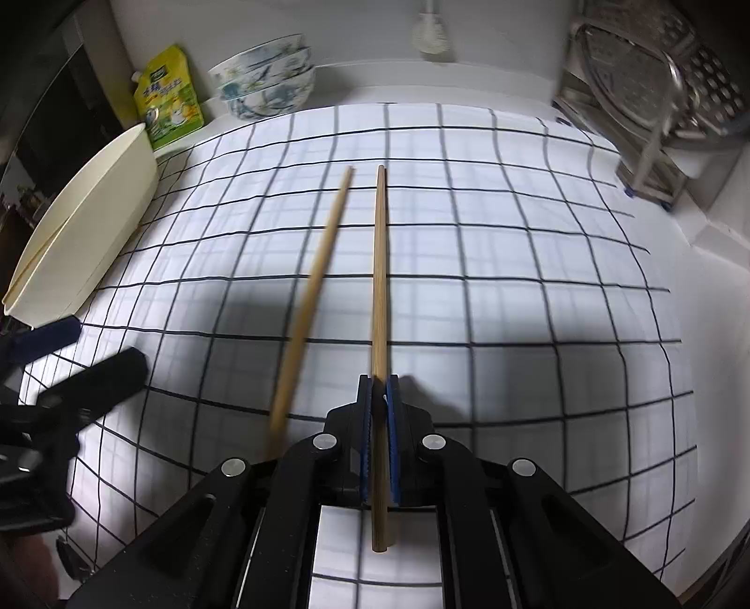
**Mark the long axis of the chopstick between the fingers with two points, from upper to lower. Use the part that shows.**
380,165 and 378,552

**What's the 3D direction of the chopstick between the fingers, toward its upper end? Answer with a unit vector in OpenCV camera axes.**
[0.01, -0.87, 0.50]

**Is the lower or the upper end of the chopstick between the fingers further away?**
upper

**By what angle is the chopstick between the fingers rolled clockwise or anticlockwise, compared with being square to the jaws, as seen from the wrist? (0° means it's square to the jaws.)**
1 deg clockwise

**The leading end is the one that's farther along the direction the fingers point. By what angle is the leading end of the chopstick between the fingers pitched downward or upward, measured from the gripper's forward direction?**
48 deg up

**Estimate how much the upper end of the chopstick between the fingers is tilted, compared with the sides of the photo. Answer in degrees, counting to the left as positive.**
0

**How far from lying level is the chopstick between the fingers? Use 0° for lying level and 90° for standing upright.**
1 deg

